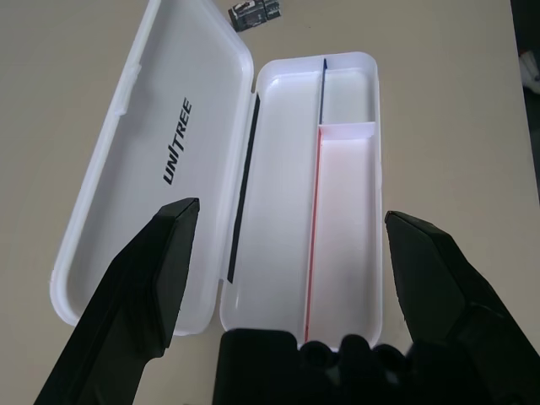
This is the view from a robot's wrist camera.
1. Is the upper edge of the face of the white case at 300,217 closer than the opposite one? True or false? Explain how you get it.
Normal (right, down, forward): [-0.24, -0.38, -0.89]
Result: false
